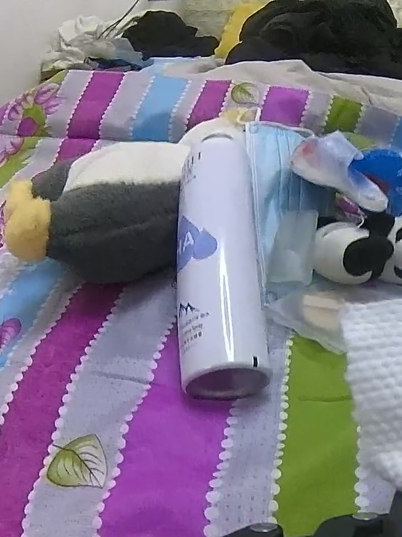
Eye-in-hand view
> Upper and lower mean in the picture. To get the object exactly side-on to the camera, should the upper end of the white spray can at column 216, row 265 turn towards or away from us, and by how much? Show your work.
Ends: upper column 219, row 133; lower column 225, row 399
Axis, lower to upper (right, down, forward): (-0.03, -0.80, 0.59)
Result: Turn it 40° towards us
